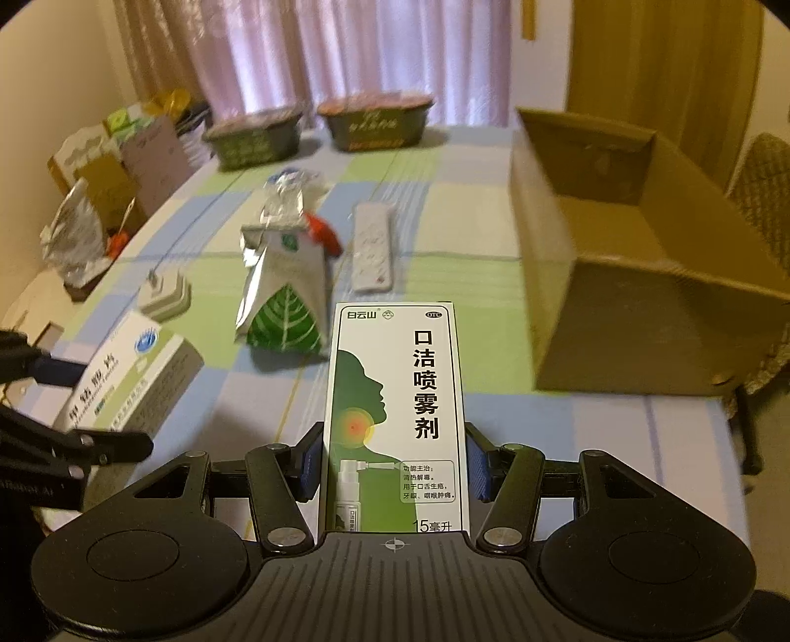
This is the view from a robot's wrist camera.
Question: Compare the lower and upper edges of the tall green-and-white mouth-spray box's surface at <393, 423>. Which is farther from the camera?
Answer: Upper.

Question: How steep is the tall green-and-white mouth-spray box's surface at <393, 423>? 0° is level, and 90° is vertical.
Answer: 7 degrees.

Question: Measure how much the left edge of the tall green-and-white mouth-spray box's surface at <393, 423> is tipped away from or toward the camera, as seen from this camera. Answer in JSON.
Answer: {"direction": "away", "degrees": 1}

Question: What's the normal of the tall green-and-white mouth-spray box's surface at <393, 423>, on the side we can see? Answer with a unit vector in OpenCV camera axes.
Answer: x=-0.02, y=-0.59, z=-0.80

